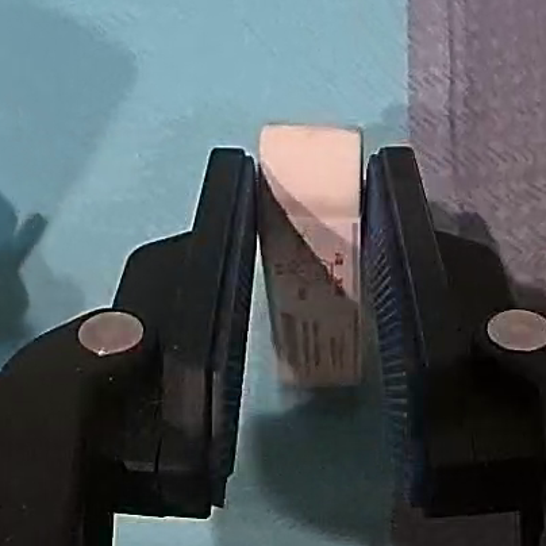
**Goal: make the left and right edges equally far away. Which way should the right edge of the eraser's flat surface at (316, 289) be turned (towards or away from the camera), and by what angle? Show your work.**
Normal (right, down, forward): [-0.04, 0.66, -0.75]
Result: 0 degrees.

